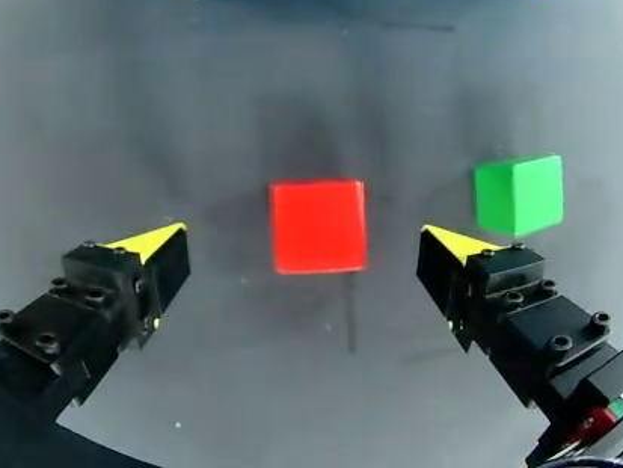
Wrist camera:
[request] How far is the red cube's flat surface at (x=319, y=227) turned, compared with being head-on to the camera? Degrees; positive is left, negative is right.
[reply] -4
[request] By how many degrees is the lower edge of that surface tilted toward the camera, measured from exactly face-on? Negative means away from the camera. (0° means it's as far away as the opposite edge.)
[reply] -12
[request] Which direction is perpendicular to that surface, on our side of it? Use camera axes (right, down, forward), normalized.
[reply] (0.04, 0.23, -0.97)
